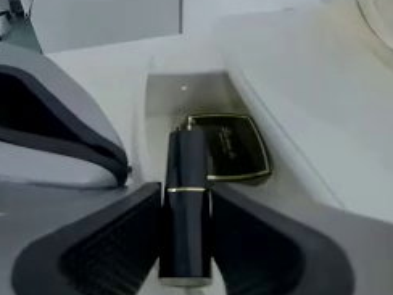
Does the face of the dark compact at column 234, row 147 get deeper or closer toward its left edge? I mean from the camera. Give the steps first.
Normal (right, down, forward): (0.10, -0.54, -0.84)
Result: closer
